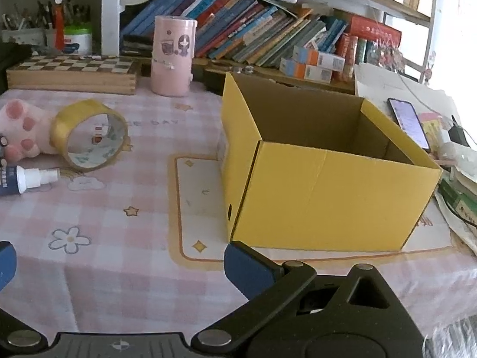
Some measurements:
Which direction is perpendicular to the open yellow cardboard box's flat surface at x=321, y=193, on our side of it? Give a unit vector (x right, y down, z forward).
(0.13, 0.57, -0.81)
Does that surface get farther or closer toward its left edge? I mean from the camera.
closer
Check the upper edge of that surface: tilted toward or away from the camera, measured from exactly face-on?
toward the camera
